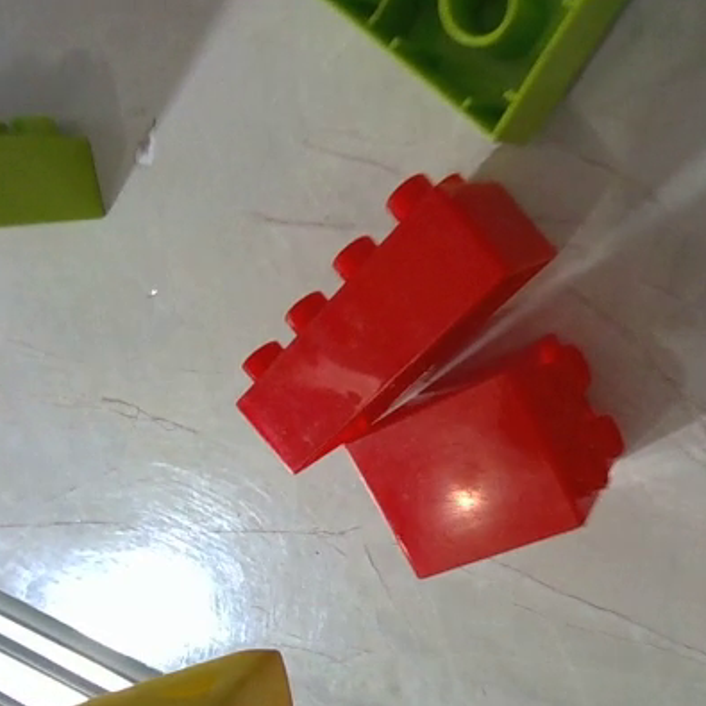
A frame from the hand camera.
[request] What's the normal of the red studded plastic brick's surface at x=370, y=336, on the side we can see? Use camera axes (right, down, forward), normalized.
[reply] x=-0.51, y=0.23, z=-0.83
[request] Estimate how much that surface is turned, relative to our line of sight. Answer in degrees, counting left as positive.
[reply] 30
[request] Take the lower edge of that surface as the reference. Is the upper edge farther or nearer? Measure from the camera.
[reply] nearer
